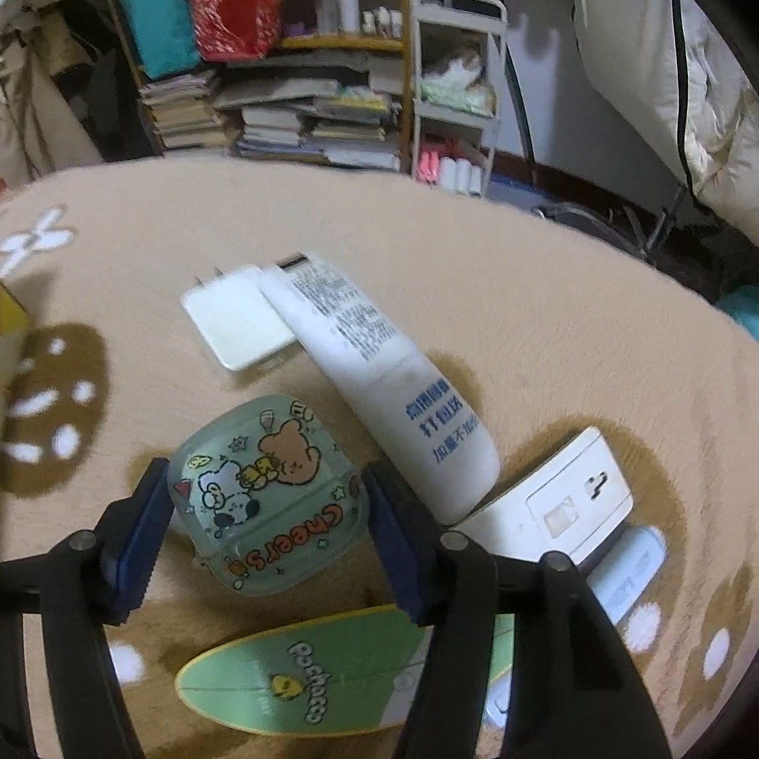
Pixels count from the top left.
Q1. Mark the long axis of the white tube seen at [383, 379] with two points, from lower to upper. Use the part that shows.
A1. [475, 508] and [280, 255]

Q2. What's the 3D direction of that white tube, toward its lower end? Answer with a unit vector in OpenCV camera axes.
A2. x=0.60, y=0.77, z=-0.20

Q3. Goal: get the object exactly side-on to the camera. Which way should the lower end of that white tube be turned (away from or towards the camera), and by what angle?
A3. turn it away from the camera by 13 degrees

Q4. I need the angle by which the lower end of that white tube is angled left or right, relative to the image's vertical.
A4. right by 38 degrees

